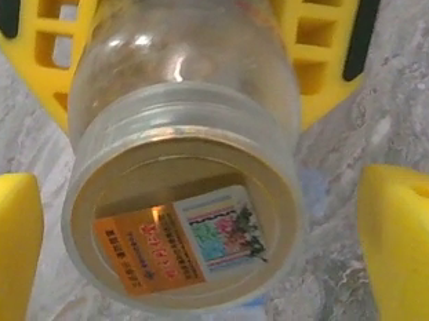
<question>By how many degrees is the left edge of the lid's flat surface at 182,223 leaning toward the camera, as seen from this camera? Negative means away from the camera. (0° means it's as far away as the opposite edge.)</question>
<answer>1</answer>
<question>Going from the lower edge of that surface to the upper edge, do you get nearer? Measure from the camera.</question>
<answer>Yes</answer>
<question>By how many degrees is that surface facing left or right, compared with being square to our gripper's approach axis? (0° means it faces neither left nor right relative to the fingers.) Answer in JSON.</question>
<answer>{"direction": "right", "degrees": 1}</answer>
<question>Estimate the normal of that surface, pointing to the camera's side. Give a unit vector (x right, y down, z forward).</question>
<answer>x=0.05, y=0.65, z=-0.76</answer>
